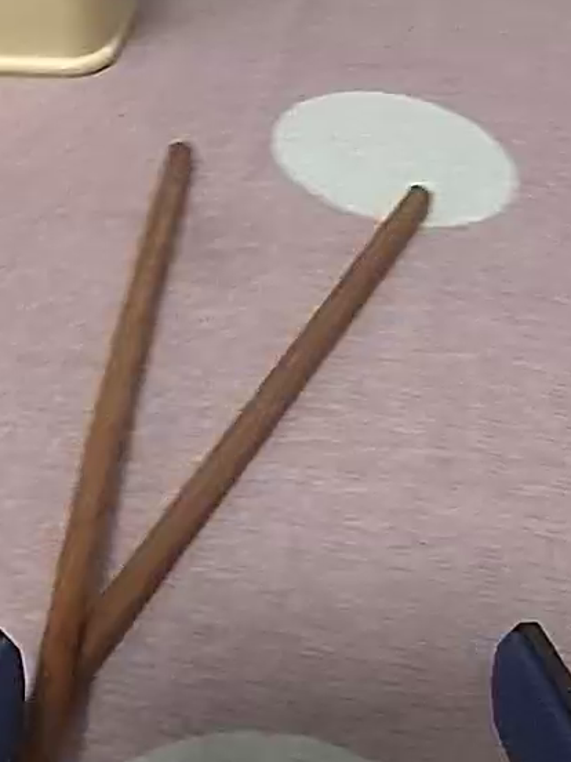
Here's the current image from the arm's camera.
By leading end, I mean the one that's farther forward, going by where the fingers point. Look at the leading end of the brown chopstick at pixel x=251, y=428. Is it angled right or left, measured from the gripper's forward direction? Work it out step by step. Ends: upper x=426, y=189; lower x=75, y=666
Axis, lower to upper (right, down, forward): (0.47, -0.64, 0.61)
Fingers: (-0.03, -0.21, 0.98)
Result: Right
